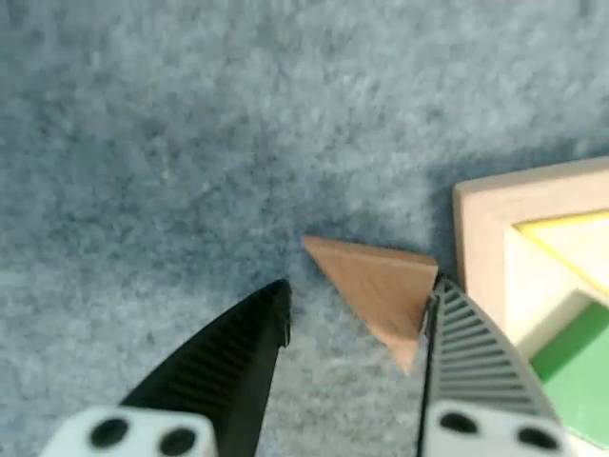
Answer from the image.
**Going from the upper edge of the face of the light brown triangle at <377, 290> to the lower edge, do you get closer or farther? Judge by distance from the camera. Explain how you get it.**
Normal (right, down, forward): x=-0.17, y=0.46, z=-0.87
Result: Farther

